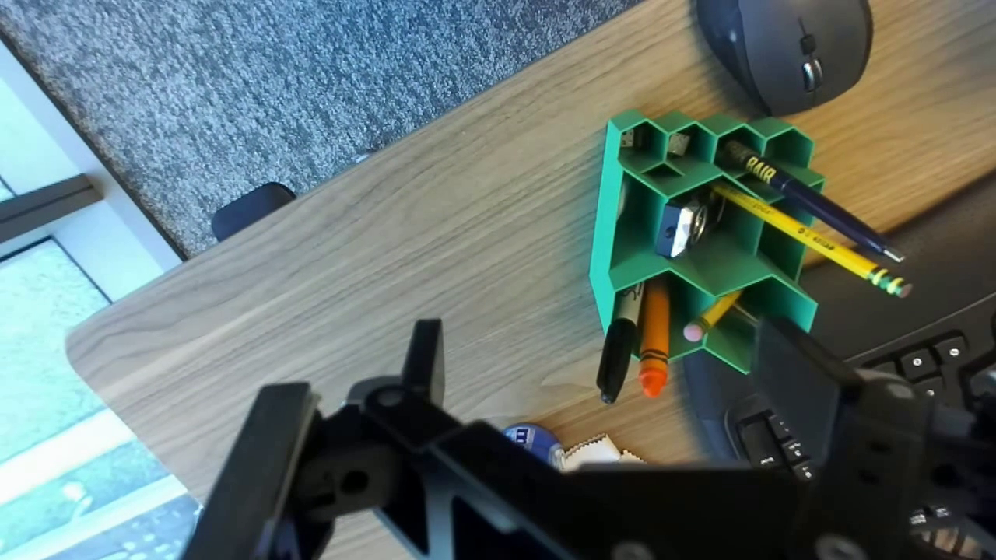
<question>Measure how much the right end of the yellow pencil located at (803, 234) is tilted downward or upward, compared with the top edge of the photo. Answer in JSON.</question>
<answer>{"direction": "down", "degrees": 30}</answer>
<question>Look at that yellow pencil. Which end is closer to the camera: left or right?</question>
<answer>the right end</answer>
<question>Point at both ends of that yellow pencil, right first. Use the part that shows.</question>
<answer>(908, 293) and (711, 182)</answer>
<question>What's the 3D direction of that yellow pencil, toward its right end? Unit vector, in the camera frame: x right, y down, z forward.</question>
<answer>(0.37, 0.51, -0.78)</answer>
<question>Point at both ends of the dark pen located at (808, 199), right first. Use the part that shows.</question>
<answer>(902, 260) and (724, 144)</answer>
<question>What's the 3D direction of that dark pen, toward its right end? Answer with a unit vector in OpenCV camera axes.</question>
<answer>(0.36, 0.59, -0.72)</answer>
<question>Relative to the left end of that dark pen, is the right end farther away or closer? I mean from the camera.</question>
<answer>closer</answer>
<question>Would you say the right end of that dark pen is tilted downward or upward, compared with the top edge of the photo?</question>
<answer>down</answer>
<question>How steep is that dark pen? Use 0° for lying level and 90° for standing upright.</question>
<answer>61°</answer>
